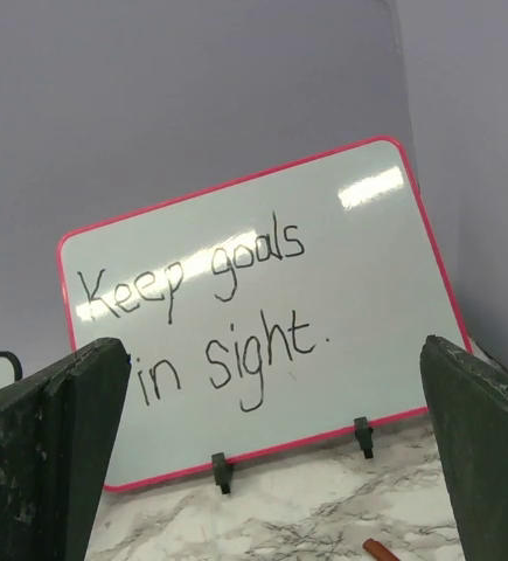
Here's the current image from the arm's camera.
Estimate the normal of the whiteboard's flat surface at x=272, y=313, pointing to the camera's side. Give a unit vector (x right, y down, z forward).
(-0.20, -0.19, -0.96)
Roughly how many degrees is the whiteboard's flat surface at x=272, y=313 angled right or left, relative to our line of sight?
10° left
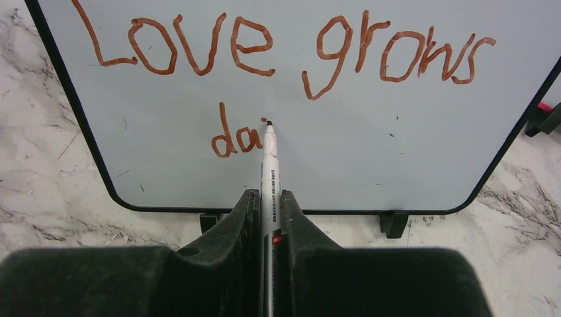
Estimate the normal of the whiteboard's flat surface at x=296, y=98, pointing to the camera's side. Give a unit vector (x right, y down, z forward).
(0.02, 0.62, -0.79)
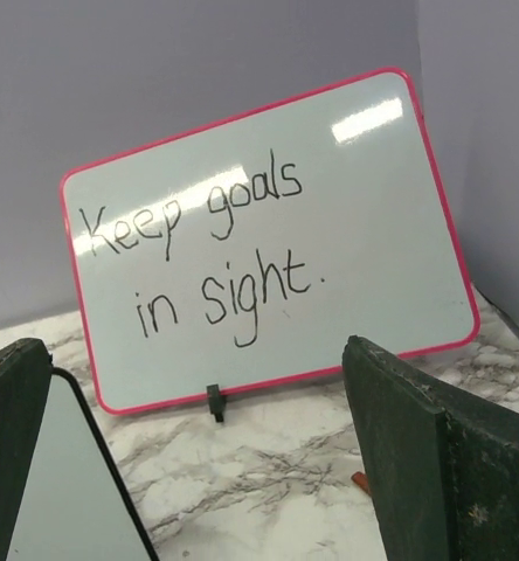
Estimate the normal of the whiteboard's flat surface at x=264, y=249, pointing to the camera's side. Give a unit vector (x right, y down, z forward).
(-0.16, -0.07, -0.98)
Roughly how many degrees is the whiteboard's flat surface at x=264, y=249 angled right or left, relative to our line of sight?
9° left
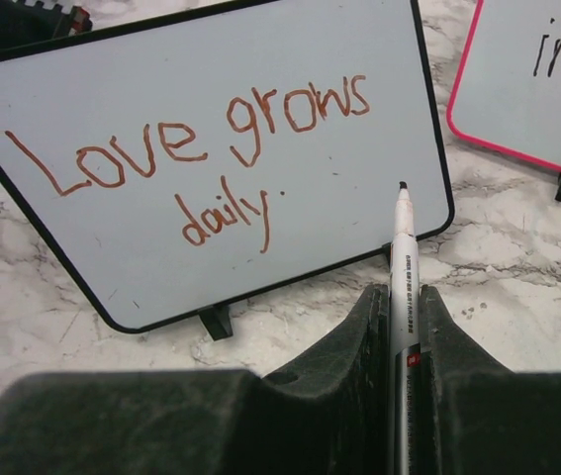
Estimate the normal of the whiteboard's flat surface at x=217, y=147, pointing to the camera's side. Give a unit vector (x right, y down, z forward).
(0.01, 0.42, -0.91)
